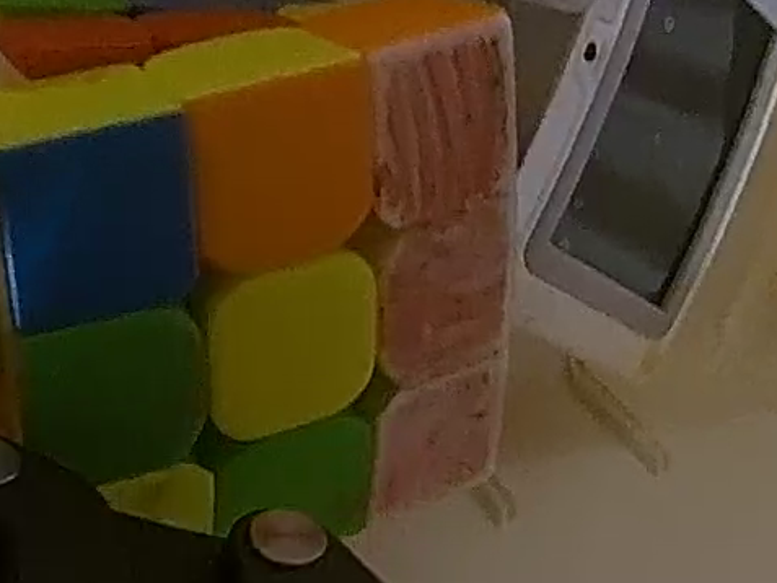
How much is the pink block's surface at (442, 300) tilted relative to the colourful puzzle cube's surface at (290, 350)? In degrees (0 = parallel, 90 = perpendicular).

1°

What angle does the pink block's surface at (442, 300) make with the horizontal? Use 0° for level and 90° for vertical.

0°

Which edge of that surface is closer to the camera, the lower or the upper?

Upper

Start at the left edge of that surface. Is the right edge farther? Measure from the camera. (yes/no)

Yes

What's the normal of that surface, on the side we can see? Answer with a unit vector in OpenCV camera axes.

[0.49, 0.41, -0.77]

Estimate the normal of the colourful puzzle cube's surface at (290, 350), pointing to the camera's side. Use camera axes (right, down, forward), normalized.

[0.50, 0.40, -0.77]

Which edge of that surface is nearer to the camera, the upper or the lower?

Upper

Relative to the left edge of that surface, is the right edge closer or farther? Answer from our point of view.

Farther

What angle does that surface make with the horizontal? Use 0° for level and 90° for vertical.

1°

